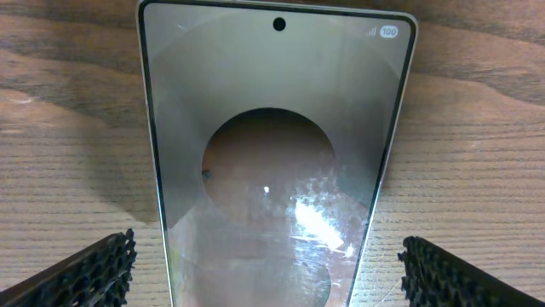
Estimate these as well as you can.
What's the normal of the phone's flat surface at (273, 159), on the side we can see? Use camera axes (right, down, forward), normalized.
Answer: (0.04, 0.41, -0.91)
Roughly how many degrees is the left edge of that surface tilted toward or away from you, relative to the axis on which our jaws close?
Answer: toward me by 3°
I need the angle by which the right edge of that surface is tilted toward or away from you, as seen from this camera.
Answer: away from me by 3°
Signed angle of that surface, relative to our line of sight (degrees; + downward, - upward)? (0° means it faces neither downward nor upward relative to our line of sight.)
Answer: 25
